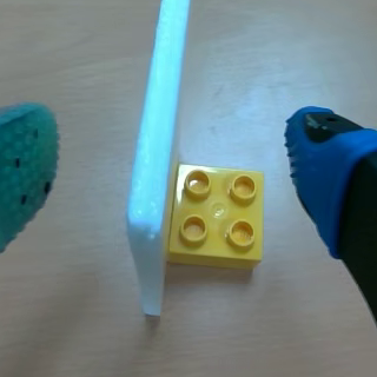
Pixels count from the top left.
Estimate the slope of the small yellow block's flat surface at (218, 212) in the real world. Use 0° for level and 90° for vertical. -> 4 degrees
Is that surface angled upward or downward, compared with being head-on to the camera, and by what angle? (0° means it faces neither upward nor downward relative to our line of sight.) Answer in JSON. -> {"direction": "up", "degrees": 12}
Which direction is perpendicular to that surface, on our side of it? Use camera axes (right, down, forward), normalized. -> x=-0.01, y=-0.25, z=-0.97
